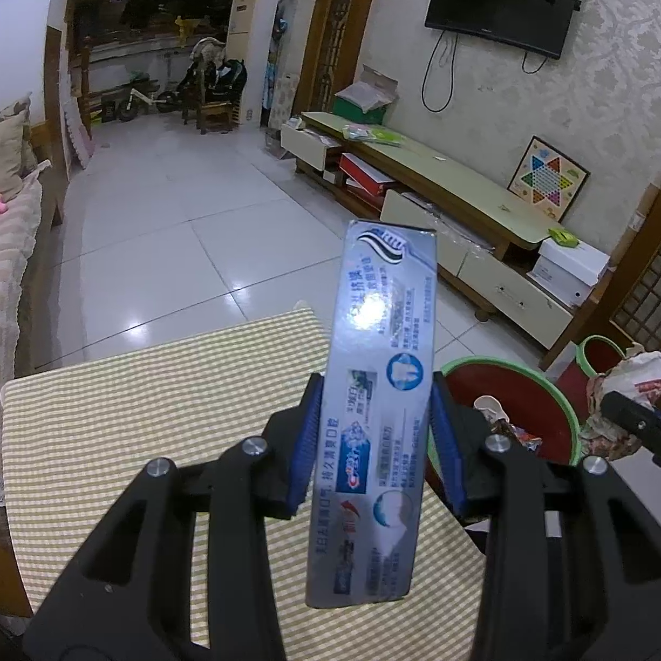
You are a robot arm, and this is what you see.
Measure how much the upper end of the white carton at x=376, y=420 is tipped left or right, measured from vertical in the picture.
6 degrees right
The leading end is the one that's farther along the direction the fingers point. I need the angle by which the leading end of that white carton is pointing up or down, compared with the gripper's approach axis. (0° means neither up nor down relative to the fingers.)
52 degrees up
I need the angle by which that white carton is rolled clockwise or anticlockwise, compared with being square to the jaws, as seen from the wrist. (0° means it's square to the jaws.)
7 degrees clockwise
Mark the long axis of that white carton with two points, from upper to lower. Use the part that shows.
x=394, y=223 and x=356, y=612
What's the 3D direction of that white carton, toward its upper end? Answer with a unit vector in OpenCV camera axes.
(0.14, -0.95, 0.27)
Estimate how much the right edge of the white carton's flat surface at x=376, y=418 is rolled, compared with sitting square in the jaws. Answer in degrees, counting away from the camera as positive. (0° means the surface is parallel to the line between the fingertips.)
6
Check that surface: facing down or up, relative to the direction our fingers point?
Up
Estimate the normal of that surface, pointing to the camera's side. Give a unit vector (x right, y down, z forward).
(-0.02, -0.28, -0.96)
